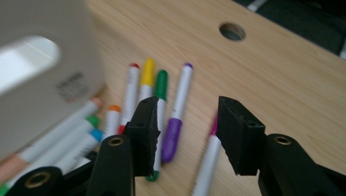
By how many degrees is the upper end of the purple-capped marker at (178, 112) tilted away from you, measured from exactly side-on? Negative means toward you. 30
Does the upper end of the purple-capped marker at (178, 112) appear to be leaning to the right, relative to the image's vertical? Yes.
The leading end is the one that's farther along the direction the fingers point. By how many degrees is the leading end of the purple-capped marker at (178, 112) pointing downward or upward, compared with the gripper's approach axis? 40 deg up.
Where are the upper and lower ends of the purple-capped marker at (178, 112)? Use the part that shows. (189, 63) and (165, 162)
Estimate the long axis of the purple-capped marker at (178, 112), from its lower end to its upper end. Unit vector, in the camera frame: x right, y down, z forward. (0.22, -0.82, 0.53)
